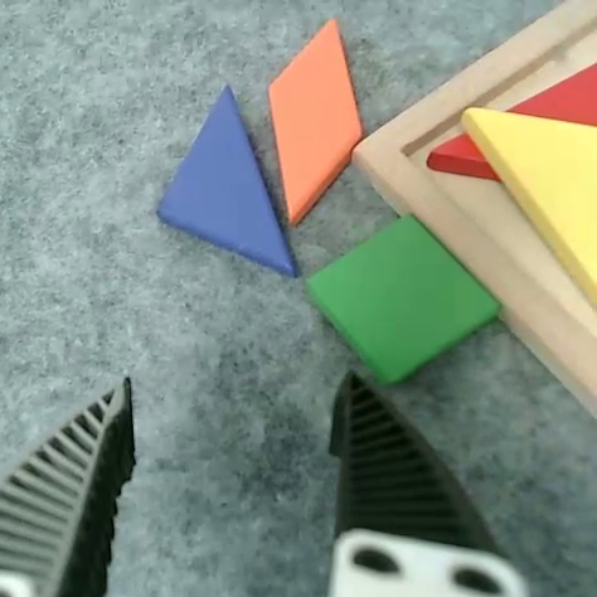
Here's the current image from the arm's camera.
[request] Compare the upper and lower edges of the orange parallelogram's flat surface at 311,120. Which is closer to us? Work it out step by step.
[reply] Normal (right, down, forward): x=0.01, y=-0.34, z=-0.94
Result: The lower edge.
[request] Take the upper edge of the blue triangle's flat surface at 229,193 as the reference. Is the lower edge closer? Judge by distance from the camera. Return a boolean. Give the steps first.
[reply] Normal (right, down, forward): x=-0.07, y=-0.31, z=-0.95
Result: True
